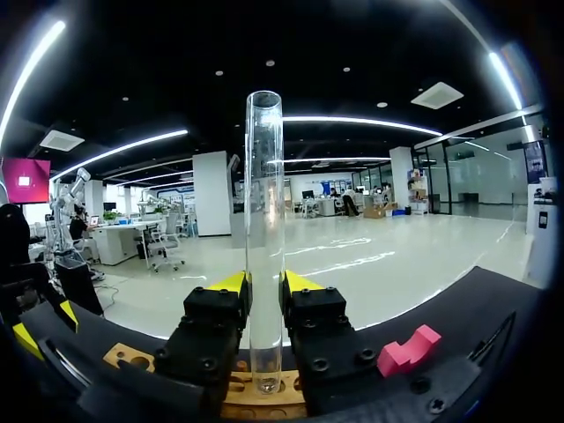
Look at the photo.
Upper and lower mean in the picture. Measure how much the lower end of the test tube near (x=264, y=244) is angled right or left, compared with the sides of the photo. 0°.
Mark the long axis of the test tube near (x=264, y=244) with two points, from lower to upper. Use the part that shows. (x=266, y=393) and (x=266, y=91)
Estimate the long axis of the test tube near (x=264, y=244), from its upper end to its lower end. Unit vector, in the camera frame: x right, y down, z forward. x=0.00, y=1.00, z=-0.04
